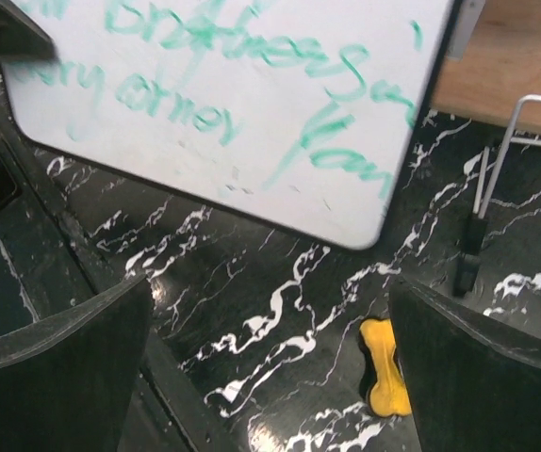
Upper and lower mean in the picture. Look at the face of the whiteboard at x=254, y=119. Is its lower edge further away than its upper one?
yes
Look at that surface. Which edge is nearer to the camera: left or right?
the right edge
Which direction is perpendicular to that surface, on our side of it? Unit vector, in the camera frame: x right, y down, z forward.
(-0.41, 0.43, -0.81)
